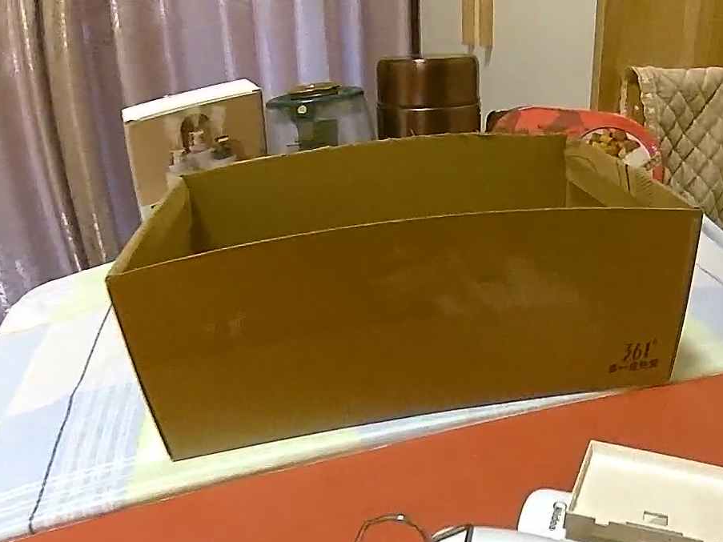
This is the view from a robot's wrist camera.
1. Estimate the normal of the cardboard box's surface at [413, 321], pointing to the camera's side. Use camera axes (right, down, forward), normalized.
x=0.10, y=0.41, z=-0.91
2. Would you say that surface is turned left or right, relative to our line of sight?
right
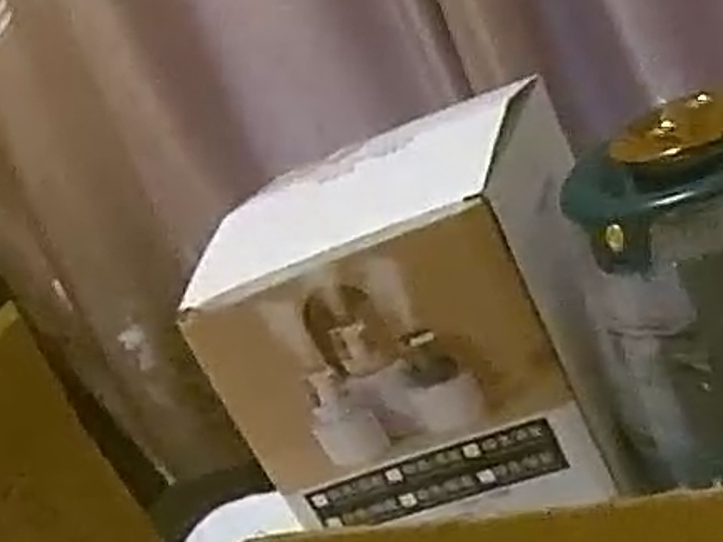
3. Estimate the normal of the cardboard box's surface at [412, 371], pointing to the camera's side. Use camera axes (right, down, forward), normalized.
x=-0.25, y=0.44, z=-0.86
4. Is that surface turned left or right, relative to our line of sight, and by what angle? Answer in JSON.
{"direction": "left", "degrees": 14}
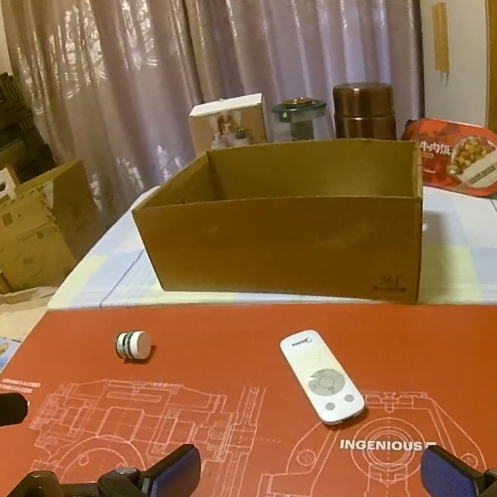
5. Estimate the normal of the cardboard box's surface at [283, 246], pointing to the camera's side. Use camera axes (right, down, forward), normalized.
x=-0.33, y=0.55, z=-0.77
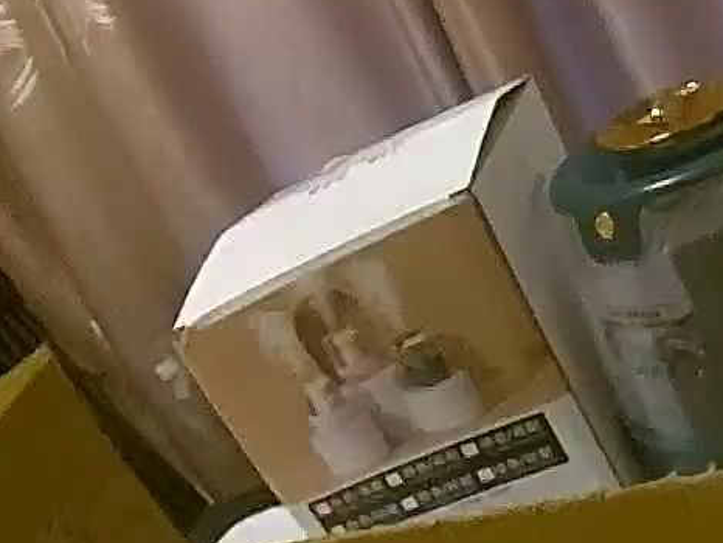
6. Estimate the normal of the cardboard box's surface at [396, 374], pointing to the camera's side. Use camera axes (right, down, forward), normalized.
x=-0.25, y=0.43, z=-0.86
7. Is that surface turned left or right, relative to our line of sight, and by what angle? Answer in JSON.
{"direction": "left", "degrees": 15}
